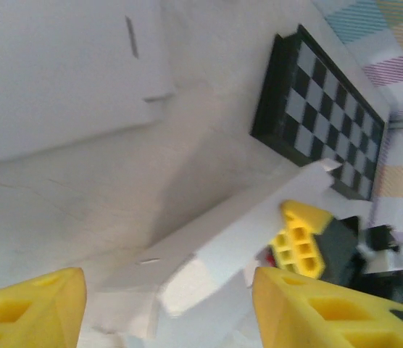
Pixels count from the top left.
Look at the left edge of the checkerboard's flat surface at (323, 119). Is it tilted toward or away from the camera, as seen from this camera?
toward
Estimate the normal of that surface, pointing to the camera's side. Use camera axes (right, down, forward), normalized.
x=0.65, y=0.03, z=-0.76
